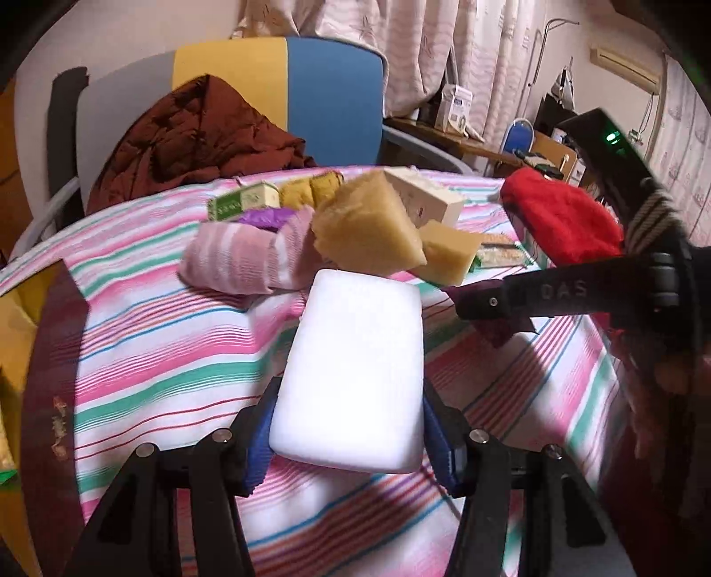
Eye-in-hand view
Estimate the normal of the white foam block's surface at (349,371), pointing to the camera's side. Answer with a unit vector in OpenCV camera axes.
(0.13, -0.69, -0.72)
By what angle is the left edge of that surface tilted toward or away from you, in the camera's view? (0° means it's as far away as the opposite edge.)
7° toward me
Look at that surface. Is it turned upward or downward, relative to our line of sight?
upward
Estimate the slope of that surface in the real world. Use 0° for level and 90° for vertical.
4°
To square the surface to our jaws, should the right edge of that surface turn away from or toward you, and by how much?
turn it 5° toward me
